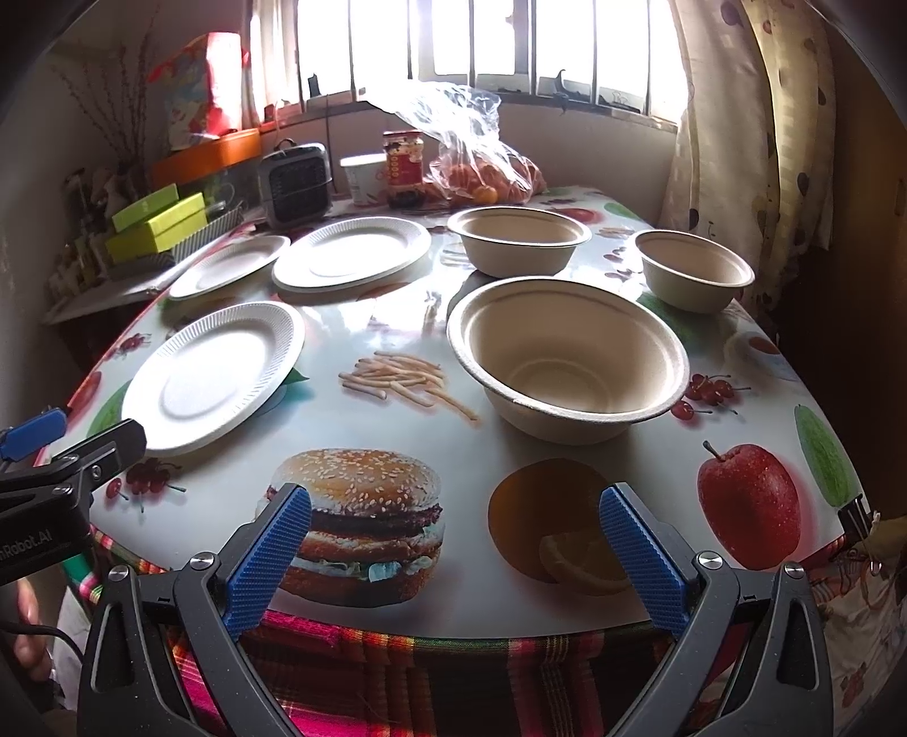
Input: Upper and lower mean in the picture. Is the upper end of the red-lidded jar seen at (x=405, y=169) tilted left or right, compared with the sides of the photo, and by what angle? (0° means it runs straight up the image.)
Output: left by 3 degrees
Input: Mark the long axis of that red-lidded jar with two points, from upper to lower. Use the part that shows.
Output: (x=403, y=130) and (x=407, y=208)
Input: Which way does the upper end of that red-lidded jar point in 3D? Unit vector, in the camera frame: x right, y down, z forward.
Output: x=0.00, y=-0.77, z=-0.64
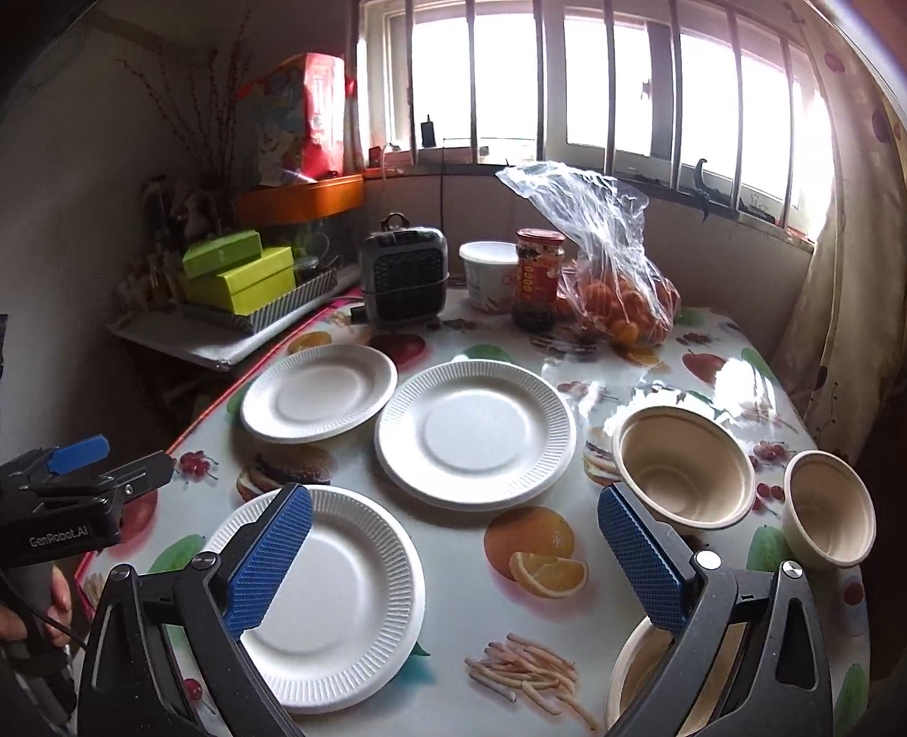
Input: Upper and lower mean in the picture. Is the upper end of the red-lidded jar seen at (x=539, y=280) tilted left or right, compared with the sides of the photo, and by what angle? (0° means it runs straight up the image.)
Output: right by 6 degrees
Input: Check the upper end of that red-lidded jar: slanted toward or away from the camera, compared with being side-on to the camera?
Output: toward the camera
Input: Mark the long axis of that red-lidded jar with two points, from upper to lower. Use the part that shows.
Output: (x=544, y=229) and (x=532, y=331)
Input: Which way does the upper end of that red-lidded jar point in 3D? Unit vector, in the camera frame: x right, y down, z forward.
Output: x=0.01, y=-0.83, z=-0.55
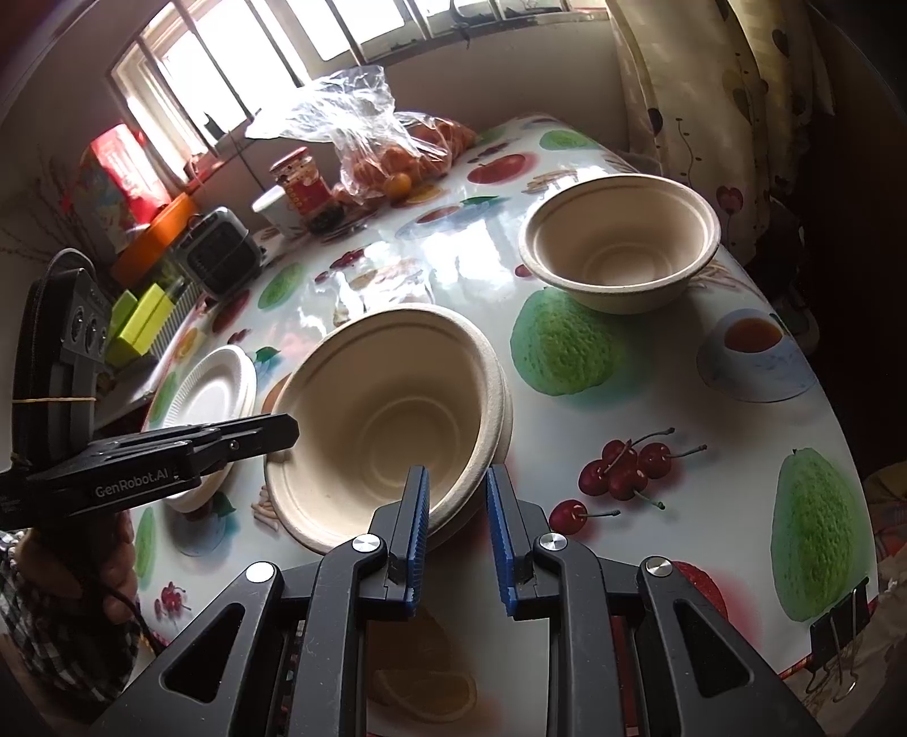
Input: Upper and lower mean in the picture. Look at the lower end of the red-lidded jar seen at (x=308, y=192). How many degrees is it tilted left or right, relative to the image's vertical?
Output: right by 30 degrees
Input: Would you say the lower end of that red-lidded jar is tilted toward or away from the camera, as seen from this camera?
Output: away from the camera
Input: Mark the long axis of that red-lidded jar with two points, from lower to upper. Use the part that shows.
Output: (x=330, y=230) and (x=287, y=155)
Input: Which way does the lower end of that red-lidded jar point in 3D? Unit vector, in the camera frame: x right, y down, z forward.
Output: x=0.29, y=0.61, z=0.74
